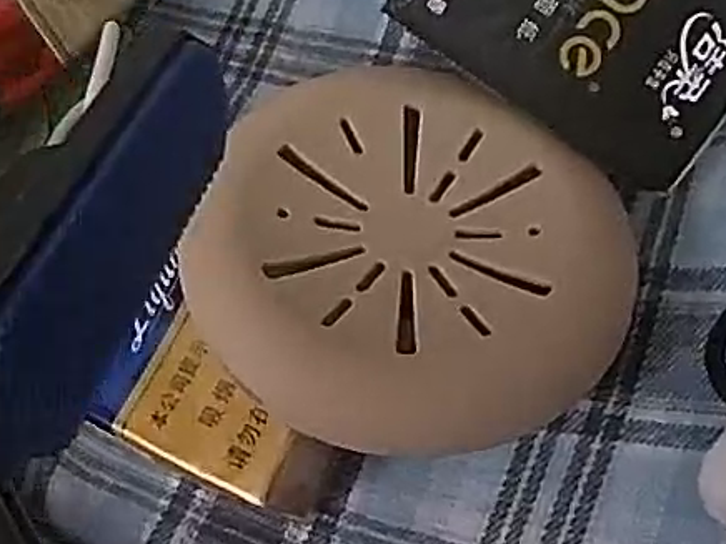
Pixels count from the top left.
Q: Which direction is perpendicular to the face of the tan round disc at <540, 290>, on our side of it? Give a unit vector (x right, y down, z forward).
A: x=0.00, y=-0.54, z=-0.84
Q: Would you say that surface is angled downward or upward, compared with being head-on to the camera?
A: Upward
